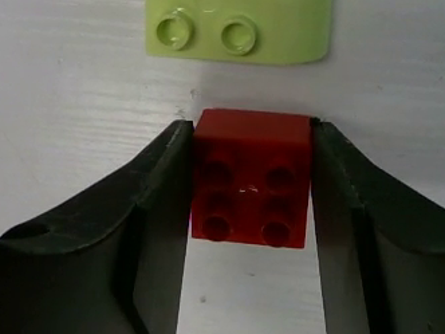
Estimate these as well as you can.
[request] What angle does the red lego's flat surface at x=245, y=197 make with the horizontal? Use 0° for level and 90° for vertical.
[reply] 3 degrees
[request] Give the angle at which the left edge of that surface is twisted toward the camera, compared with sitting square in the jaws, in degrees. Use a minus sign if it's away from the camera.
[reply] -4
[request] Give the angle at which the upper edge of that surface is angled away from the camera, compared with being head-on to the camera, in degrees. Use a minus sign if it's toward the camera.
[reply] -28
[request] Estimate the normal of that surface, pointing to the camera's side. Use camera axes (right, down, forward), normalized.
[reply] x=-0.14, y=0.41, z=-0.90
